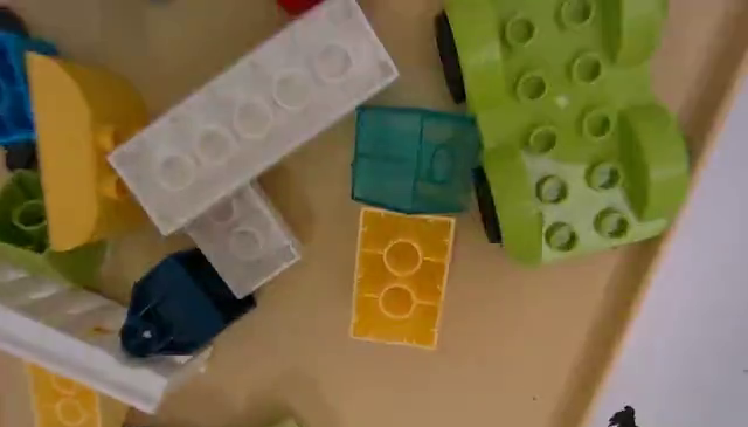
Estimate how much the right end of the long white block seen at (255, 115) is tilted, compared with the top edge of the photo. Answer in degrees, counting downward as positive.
-36
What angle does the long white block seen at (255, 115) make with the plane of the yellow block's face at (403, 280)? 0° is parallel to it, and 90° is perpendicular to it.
6 degrees
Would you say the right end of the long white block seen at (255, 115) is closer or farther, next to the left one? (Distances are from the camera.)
closer
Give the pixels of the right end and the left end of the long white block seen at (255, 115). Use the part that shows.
(375, 29) and (135, 202)
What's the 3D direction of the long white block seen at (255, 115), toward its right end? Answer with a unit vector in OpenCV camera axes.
(0.84, -0.54, -0.08)
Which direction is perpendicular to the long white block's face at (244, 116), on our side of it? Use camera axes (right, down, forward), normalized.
(-0.01, 0.15, -0.99)
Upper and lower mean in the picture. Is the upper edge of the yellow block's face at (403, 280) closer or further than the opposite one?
closer
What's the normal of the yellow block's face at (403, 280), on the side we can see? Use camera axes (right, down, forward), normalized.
(-0.14, 0.11, -0.98)
